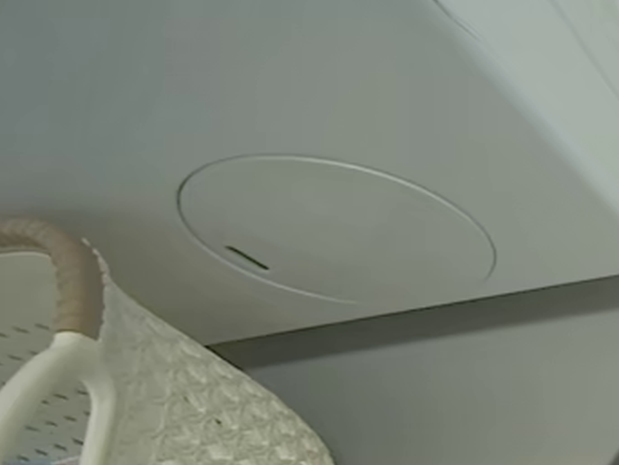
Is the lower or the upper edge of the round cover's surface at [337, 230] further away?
Lower.
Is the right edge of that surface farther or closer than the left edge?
Closer.
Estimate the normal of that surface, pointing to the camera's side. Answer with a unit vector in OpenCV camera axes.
(-0.20, 0.84, -0.51)
